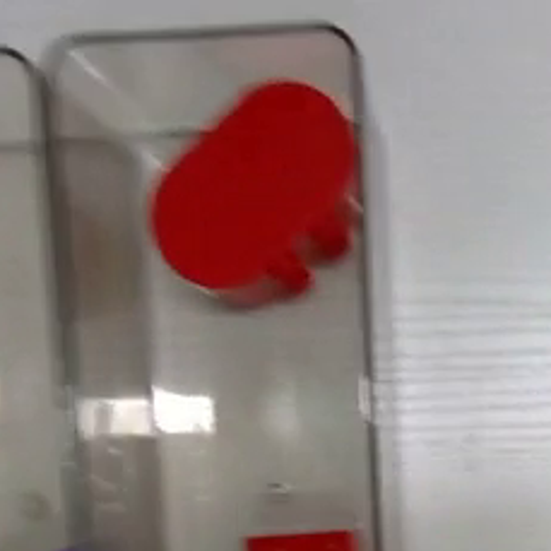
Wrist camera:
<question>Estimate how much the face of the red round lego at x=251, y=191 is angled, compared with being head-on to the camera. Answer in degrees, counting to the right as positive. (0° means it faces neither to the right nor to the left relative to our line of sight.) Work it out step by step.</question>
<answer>Normal (right, down, forward): x=-0.25, y=-0.19, z=-0.95
Result: -16</answer>
